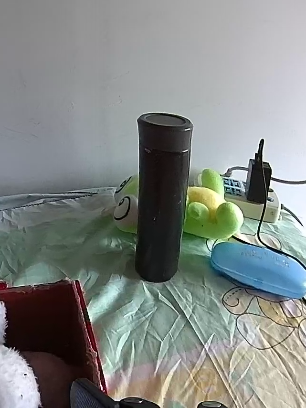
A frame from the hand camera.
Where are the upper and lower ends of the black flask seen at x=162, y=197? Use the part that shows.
x=169, y=113 and x=149, y=282
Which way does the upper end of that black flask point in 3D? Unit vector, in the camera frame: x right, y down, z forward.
x=0.12, y=-0.88, z=-0.46
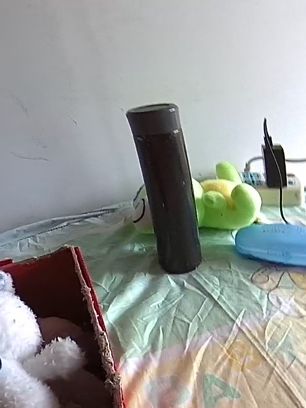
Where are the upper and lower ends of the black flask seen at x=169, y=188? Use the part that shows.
x=150, y=104 and x=183, y=273
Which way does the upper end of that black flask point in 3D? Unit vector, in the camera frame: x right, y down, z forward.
x=-0.17, y=-0.92, z=-0.35
